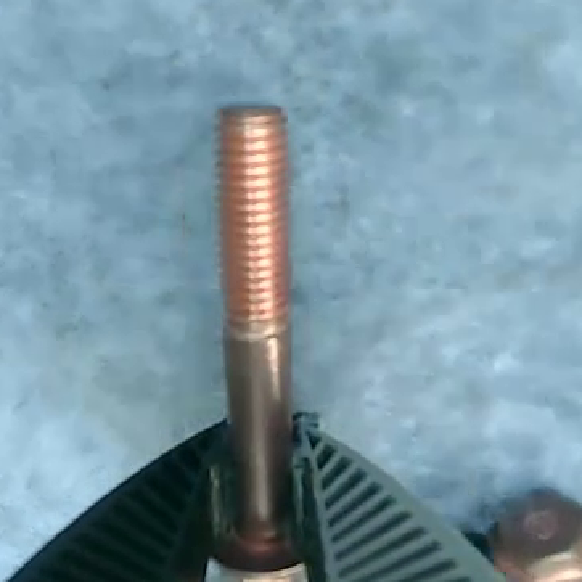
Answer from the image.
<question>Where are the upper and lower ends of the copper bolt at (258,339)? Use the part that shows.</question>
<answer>(250,106) and (265,571)</answer>
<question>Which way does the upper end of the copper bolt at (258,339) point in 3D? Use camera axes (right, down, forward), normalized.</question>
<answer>x=-0.01, y=-0.93, z=-0.37</answer>
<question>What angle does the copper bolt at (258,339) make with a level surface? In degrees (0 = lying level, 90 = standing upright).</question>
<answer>10 deg.</answer>
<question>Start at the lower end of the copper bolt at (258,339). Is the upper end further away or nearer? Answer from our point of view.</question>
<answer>Nearer.</answer>
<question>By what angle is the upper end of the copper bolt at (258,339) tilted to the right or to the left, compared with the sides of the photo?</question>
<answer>2 deg to the left.</answer>
